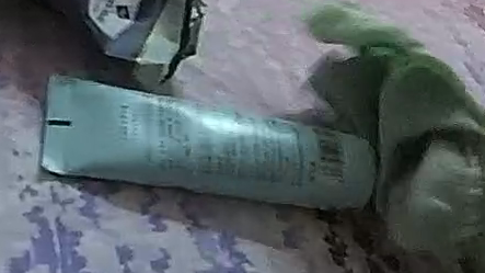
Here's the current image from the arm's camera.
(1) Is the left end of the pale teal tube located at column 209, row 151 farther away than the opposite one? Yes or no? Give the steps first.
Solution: Ends: left column 42, row 121; right column 373, row 185
Axis, right to left (right, down, forward): x=-0.95, y=-0.17, z=-0.26
Result: No.
